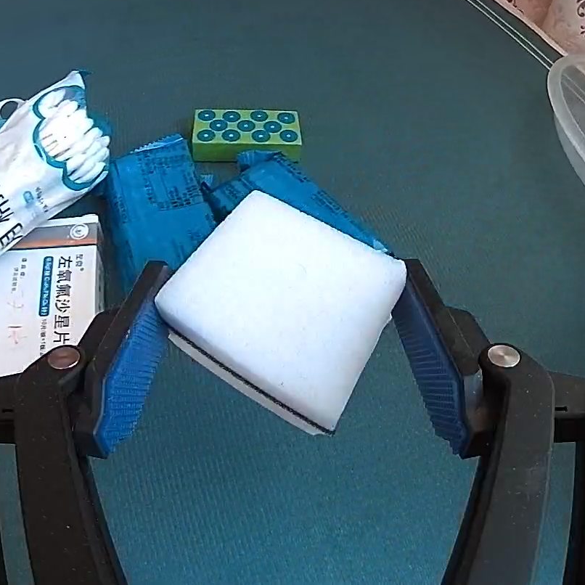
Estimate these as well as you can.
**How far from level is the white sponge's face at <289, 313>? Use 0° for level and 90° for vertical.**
2 deg

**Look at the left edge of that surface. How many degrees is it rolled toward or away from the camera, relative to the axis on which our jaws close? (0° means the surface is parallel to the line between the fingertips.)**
Toward the camera by 4 deg

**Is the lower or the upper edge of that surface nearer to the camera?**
The lower edge

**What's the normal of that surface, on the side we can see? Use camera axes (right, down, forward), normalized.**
x=0.10, y=-0.43, z=-0.90

